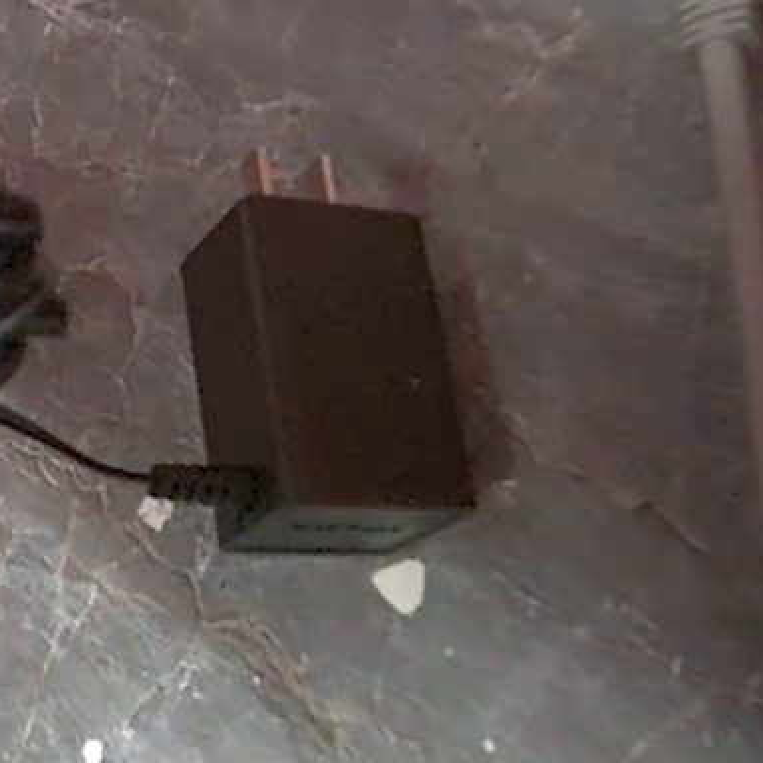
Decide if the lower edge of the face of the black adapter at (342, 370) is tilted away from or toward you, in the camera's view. toward me
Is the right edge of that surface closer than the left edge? no
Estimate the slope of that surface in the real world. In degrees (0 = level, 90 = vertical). 51 degrees
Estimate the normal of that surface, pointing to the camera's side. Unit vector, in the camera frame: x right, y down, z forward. x=0.55, y=-0.40, z=-0.74
